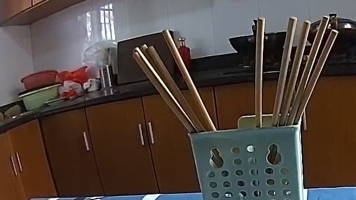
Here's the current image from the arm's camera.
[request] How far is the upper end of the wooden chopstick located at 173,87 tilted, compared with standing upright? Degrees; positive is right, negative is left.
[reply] -25
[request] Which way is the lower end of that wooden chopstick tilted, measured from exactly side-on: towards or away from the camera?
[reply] away from the camera
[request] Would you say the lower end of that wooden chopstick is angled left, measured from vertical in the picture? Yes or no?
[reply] no
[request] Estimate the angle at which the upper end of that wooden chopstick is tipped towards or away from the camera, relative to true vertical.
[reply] 11 degrees towards the camera
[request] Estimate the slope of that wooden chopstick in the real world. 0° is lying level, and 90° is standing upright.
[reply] 63 degrees
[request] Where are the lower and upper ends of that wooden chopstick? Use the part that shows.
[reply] 201,131 and 145,43
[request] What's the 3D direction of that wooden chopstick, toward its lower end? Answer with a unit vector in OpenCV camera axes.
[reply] x=0.54, y=0.80, z=0.28
